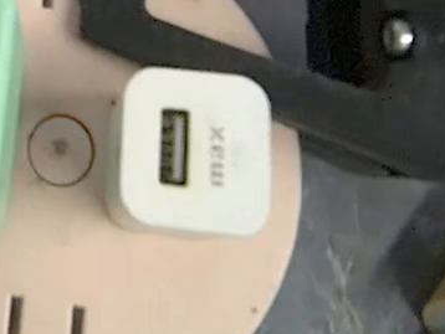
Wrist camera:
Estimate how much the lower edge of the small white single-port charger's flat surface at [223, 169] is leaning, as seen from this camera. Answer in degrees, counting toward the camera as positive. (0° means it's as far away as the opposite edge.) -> 6
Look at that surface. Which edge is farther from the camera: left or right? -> right
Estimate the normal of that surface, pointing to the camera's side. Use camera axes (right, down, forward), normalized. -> [0.24, -0.11, -0.97]
